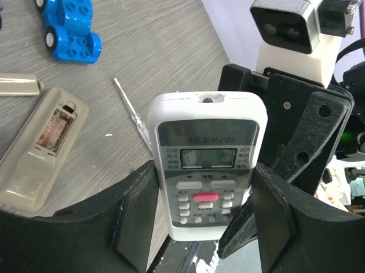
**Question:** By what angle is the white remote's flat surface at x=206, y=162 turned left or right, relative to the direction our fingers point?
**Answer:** right by 4 deg

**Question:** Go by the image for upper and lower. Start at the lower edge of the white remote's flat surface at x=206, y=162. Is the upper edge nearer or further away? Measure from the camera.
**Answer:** nearer

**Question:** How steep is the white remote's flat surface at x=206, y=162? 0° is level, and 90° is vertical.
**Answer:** 70 deg

